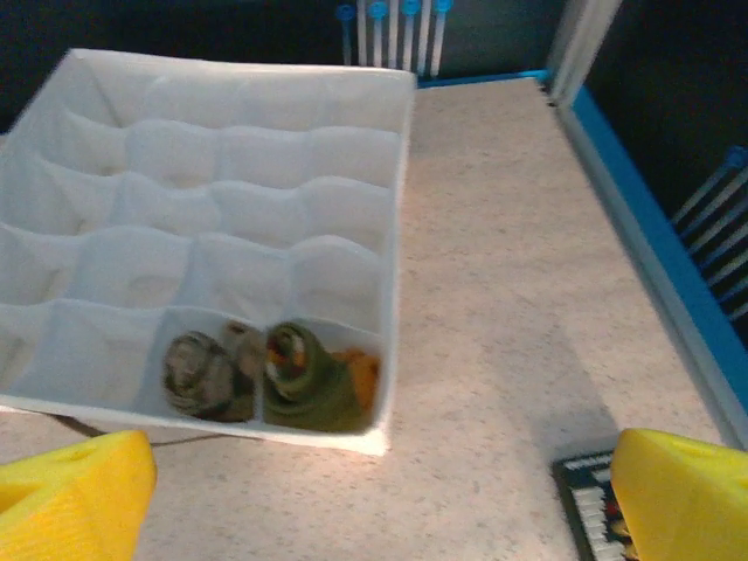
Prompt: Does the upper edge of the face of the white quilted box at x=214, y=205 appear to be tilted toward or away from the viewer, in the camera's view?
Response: Away from the viewer

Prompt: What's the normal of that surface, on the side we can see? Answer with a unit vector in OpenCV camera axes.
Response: x=-0.01, y=-0.51, z=-0.86

